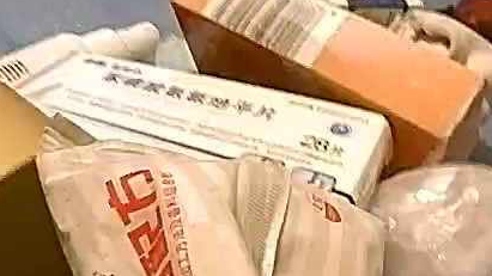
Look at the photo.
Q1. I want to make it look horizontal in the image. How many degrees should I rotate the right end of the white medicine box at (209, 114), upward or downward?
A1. turn it upward by 12 degrees

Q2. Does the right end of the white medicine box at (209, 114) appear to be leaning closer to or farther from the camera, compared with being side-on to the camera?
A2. closer to the camera

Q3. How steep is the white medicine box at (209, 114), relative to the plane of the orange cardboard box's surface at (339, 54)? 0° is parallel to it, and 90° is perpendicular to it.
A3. 4 degrees

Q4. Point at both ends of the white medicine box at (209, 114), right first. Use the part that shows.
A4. (390, 155) and (27, 76)

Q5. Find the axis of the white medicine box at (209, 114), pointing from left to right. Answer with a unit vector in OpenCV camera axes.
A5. (0.94, 0.21, -0.26)

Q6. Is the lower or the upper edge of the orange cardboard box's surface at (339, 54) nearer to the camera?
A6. the lower edge

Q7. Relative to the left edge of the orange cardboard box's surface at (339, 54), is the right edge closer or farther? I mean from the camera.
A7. closer

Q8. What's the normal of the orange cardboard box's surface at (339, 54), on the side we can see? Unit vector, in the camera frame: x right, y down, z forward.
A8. (-0.24, -0.38, -0.90)

